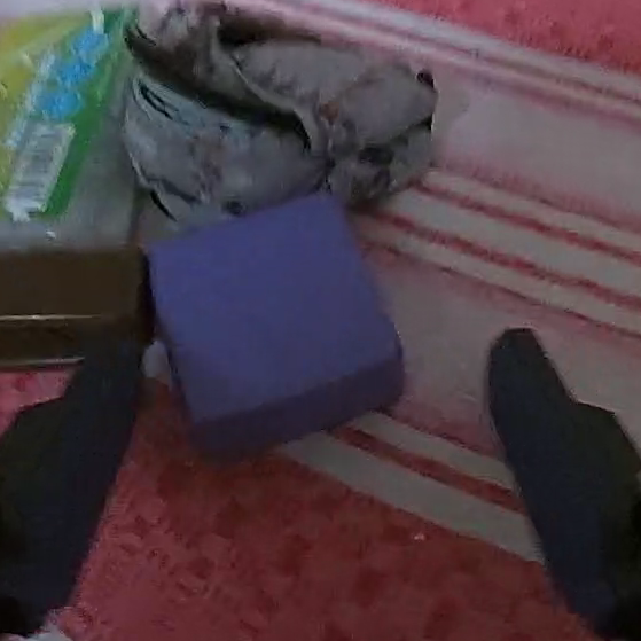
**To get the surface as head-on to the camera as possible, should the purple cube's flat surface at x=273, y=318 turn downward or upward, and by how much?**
turn it downward by 26 deg

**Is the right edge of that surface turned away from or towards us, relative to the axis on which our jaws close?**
towards us

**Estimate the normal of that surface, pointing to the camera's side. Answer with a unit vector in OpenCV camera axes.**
(-0.12, -0.43, -0.89)

